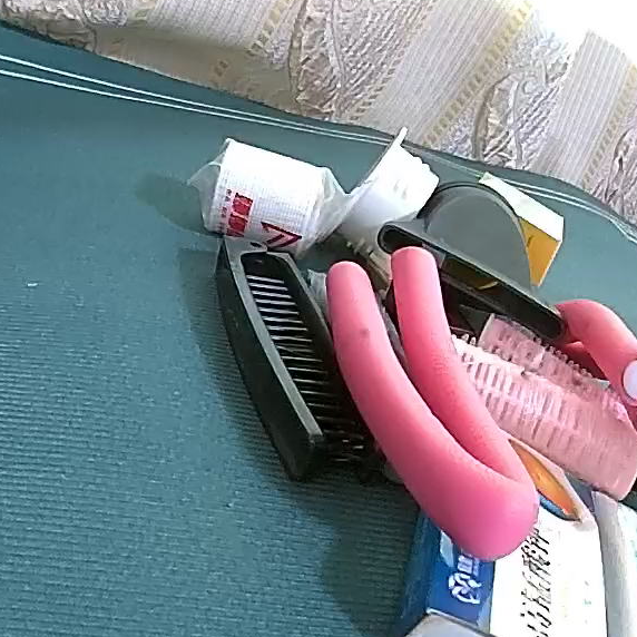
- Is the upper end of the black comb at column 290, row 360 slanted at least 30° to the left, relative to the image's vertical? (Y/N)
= N
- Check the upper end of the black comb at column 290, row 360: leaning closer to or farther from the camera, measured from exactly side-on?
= Farther.
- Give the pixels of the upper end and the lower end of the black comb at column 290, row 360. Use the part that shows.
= column 241, row 235 and column 331, row 489
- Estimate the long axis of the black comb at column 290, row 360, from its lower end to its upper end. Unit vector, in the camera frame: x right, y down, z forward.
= [-0.25, -0.59, 0.77]
